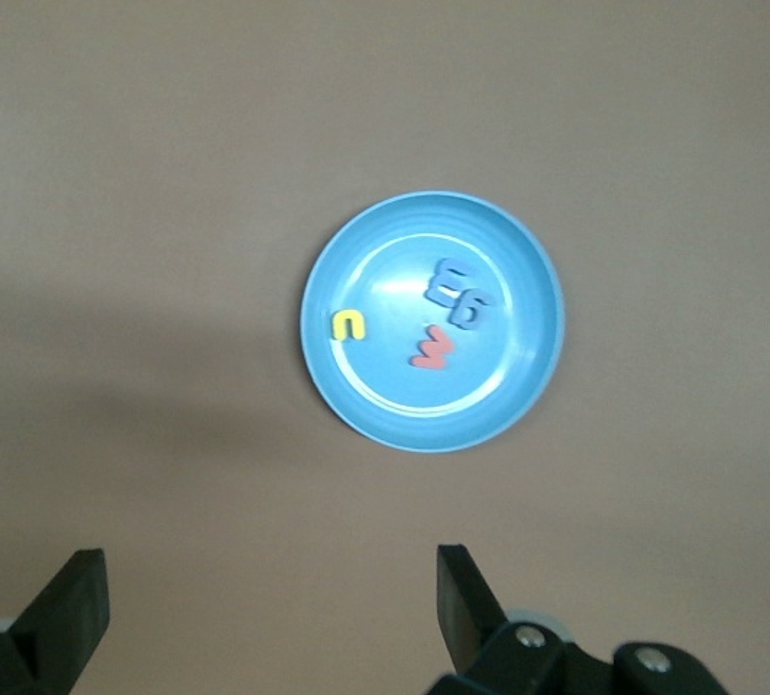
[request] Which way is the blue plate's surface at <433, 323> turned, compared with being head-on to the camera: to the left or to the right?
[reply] right
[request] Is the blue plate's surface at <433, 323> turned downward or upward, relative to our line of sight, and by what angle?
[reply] 2 deg down
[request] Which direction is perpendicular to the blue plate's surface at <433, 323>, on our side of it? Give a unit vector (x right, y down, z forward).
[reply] [0.13, 0.08, -0.99]
